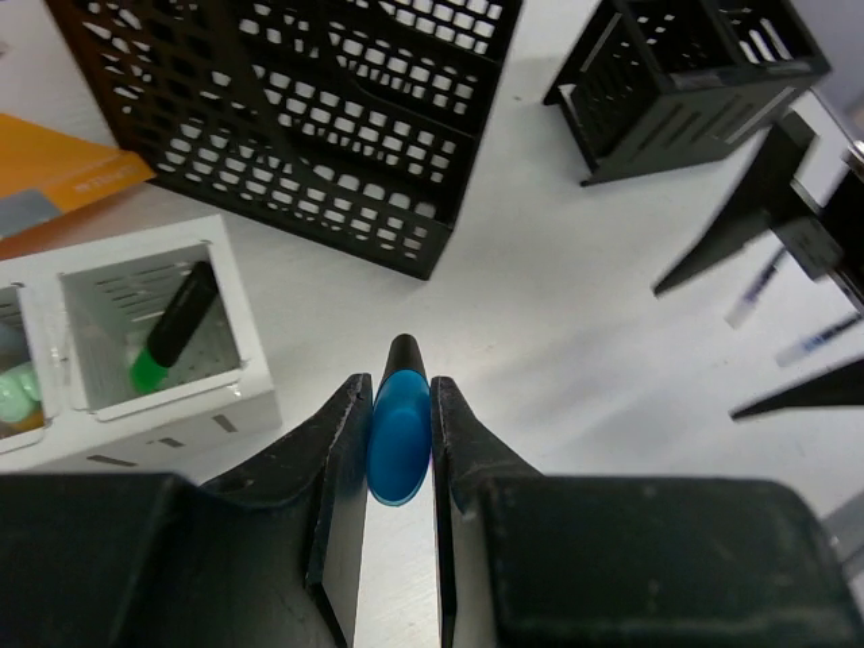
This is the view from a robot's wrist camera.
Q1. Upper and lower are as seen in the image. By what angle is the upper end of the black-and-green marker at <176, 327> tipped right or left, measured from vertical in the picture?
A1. 32 degrees right

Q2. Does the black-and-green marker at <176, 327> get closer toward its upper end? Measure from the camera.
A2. yes

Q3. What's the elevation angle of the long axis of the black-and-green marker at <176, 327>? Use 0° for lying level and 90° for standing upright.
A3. 48 degrees

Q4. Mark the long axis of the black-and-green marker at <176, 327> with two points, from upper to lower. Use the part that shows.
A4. <214, 265> and <136, 391>

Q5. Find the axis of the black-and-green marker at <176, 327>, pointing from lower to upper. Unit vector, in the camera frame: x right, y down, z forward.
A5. (0.62, -0.66, -0.43)

